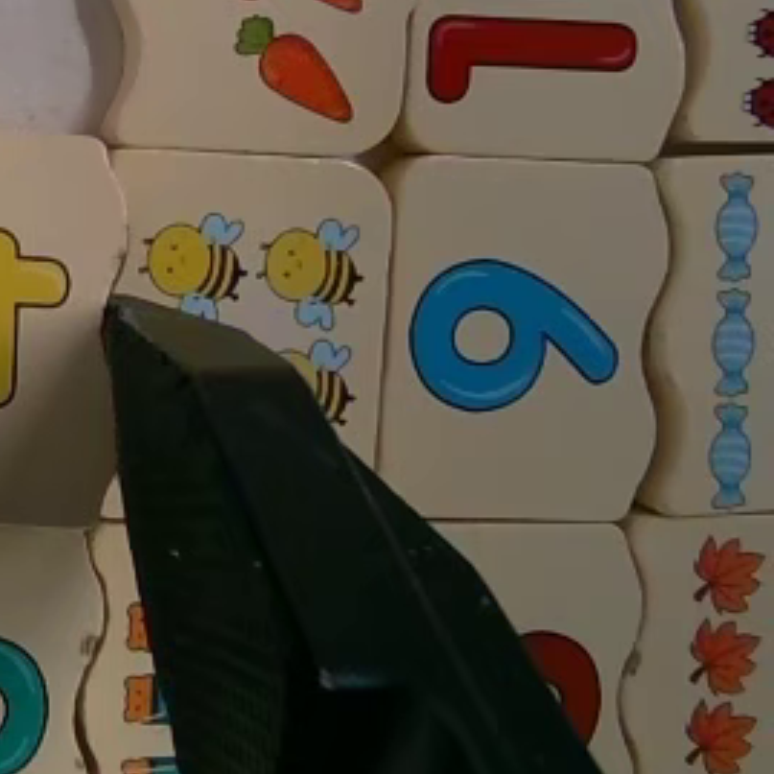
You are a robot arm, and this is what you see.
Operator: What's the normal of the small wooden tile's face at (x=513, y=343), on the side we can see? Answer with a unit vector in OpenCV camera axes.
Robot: (0.46, 0.17, -0.87)
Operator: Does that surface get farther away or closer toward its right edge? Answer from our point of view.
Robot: farther away
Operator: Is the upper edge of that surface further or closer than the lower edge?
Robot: closer
